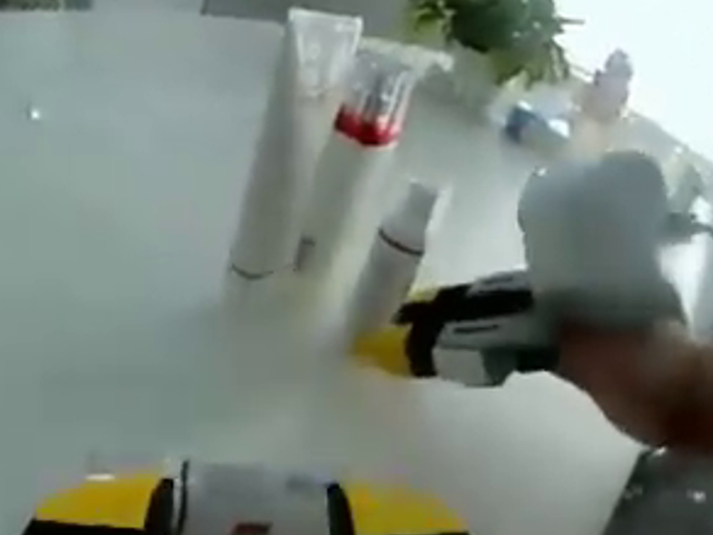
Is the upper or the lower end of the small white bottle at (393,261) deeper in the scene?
the lower end

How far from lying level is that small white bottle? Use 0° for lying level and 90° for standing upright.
86°

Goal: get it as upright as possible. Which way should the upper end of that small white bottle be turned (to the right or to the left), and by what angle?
turn it 1° to the left

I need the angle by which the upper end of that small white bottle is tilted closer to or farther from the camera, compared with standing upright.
4° farther from the camera

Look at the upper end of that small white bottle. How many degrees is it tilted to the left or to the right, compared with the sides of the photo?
25° to the right

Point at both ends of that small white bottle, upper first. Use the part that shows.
(428,184) and (355,338)

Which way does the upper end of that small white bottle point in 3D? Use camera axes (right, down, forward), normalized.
(0.36, -0.81, -0.47)

